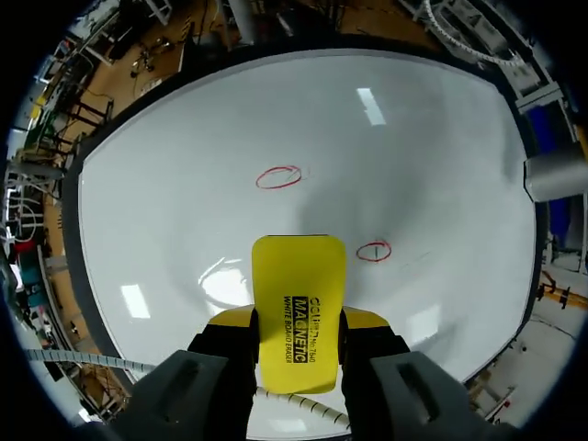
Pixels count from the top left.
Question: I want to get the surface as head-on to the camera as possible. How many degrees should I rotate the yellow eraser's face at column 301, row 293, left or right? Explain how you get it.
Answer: Normal (right, down, forward): (0.00, -0.16, -0.99)
Result: turn it 2 degrees left

